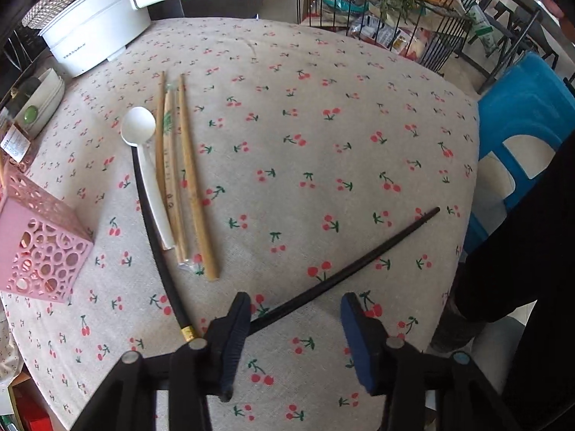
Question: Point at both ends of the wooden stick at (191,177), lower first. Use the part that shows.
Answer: (214,279) and (181,74)

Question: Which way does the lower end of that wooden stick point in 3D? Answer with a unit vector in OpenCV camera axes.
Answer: (0.33, 0.87, -0.37)

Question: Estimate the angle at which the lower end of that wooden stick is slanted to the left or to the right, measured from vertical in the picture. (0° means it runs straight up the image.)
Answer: 9 degrees to the right.

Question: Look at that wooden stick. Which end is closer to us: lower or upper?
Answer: The lower end.

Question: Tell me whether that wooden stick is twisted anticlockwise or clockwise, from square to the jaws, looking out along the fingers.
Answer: Anticlockwise.

